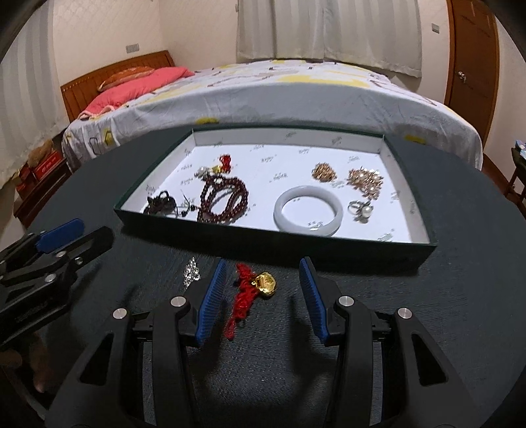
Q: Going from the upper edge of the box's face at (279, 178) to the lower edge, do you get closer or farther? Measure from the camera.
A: Closer
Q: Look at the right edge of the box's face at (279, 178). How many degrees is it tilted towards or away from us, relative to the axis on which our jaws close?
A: 6 degrees towards us
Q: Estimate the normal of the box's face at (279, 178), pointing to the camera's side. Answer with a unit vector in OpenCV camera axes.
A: [-0.09, -0.70, -0.71]
